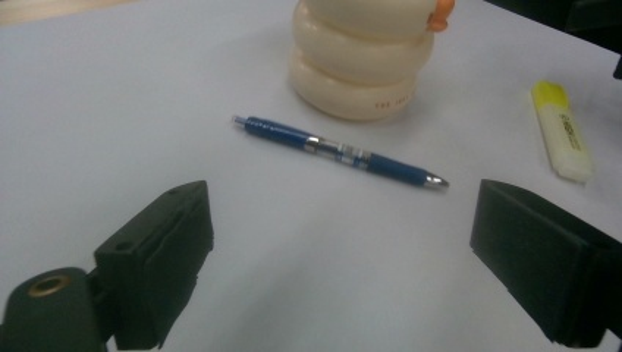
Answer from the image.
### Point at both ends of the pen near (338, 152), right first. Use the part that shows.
(448, 187) and (233, 118)

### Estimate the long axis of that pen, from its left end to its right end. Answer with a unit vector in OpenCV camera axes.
[0.94, 0.31, -0.10]

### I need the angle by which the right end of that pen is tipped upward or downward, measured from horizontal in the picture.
Downward by 18°

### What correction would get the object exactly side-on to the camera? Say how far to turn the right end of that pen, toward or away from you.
Turn it away from me by 2°

